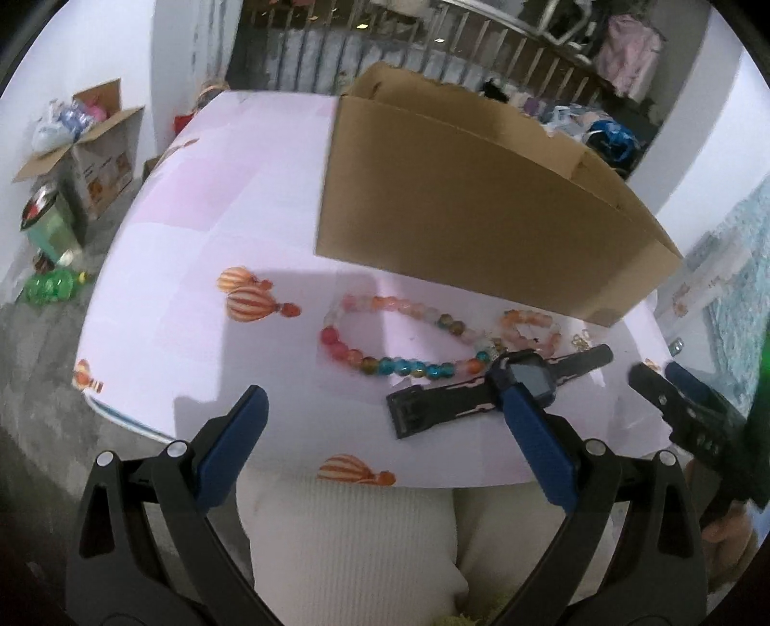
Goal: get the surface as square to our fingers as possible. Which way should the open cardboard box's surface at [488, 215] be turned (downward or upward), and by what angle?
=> Turn it 40 degrees up.
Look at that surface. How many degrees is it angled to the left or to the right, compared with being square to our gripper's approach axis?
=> 6 degrees left.
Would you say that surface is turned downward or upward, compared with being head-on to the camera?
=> Down.
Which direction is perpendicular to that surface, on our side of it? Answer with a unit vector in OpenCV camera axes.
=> x=-0.09, y=0.83, z=-0.55
